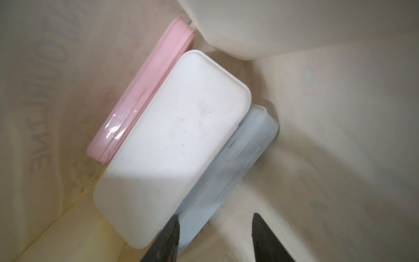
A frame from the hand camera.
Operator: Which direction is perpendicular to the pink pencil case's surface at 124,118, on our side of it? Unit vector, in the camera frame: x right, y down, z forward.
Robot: (-0.02, 0.10, -0.99)
